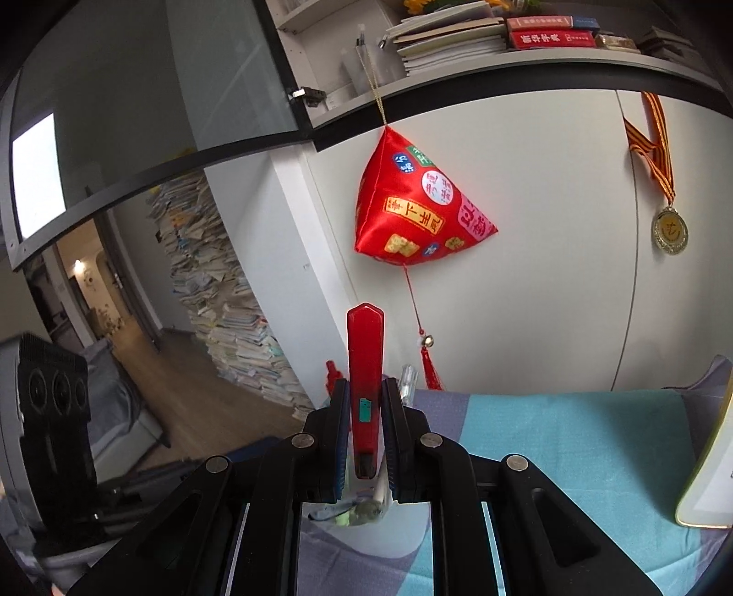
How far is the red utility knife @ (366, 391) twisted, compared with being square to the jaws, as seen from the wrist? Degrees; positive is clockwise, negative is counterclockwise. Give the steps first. Ends: upper (365, 302); lower (366, 478)
Axis, lower to upper (right, down, forward): x=0.00, y=-0.99, z=-0.12
Fingers: x=-0.01, y=-0.20, z=0.98
Result: 0
